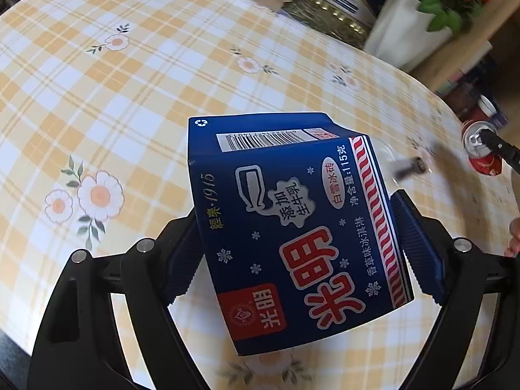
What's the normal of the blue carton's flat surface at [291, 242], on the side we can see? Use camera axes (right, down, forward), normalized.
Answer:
x=0.10, y=-0.01, z=-1.00
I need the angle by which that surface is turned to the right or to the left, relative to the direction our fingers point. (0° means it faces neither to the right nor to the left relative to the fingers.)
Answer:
17 degrees right
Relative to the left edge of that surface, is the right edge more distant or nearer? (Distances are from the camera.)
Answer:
more distant
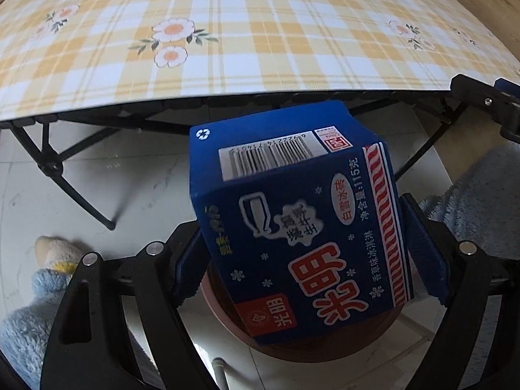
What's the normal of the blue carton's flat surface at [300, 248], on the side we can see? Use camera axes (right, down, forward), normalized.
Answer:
x=0.04, y=0.19, z=-0.98
